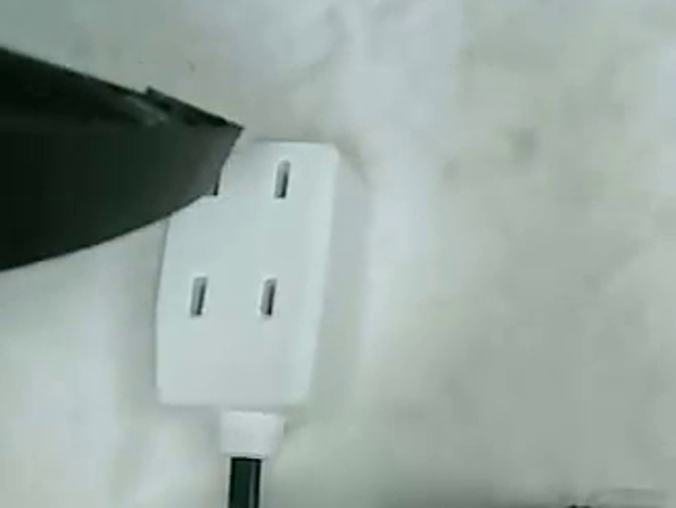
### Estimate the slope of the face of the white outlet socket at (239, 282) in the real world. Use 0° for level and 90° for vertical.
3°

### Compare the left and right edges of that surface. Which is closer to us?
the right edge

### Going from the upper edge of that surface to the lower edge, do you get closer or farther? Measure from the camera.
closer

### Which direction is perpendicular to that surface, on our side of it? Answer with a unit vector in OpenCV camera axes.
[-0.32, -0.35, -0.88]

